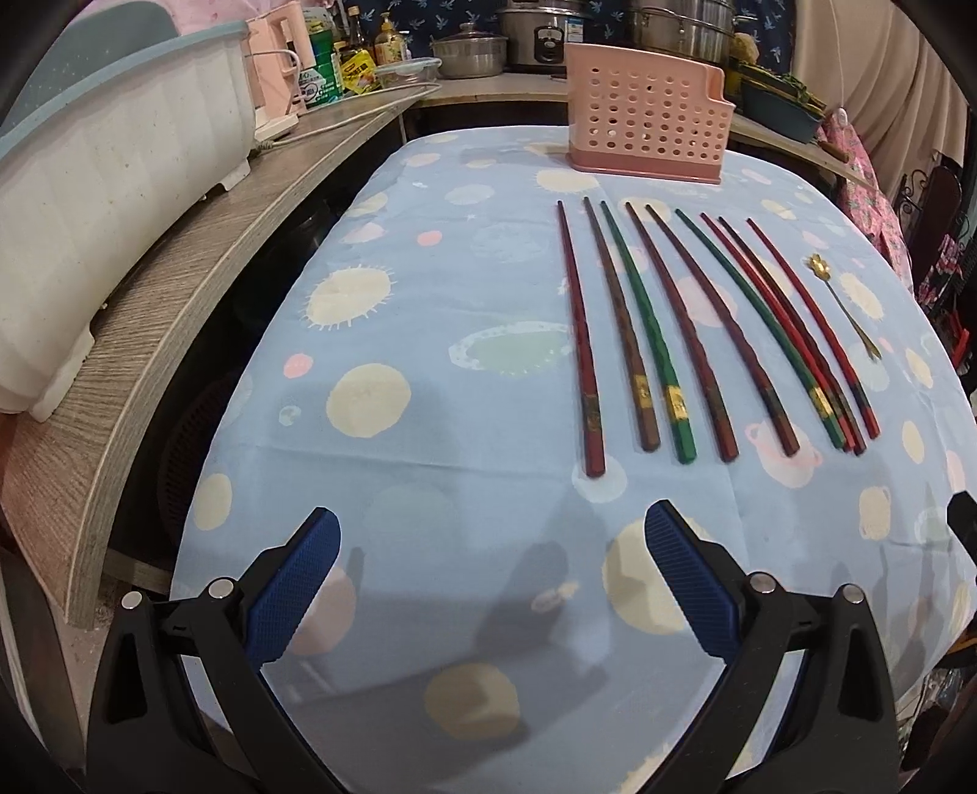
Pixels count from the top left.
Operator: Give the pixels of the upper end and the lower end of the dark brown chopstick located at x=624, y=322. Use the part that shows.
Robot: x=585, y=197 and x=651, y=451
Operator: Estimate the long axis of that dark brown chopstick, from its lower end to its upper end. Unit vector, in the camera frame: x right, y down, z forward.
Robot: (0.05, -0.83, 0.56)
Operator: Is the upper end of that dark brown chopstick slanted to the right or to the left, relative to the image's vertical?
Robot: to the left
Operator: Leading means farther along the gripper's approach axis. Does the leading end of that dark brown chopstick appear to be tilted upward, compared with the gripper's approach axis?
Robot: yes
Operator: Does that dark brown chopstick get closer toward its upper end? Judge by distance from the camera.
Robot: no
